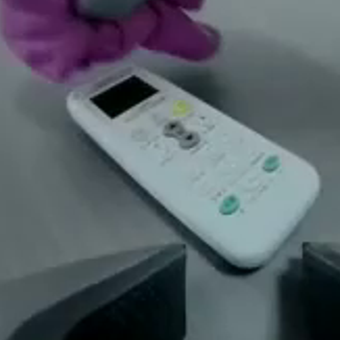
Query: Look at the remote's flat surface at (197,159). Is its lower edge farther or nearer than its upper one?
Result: Nearer
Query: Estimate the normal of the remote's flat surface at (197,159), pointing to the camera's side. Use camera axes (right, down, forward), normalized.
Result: x=-0.17, y=-0.57, z=-0.80
